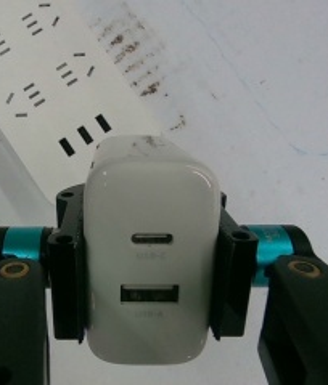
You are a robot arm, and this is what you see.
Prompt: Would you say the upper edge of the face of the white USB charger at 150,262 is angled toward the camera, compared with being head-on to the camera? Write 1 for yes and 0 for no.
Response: 1

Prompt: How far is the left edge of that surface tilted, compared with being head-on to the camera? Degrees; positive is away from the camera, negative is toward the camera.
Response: -7

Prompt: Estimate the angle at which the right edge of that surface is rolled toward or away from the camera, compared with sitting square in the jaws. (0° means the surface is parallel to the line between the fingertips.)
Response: Toward by 1 degree

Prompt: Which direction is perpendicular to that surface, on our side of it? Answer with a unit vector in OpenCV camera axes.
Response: [0.15, 0.23, -0.96]

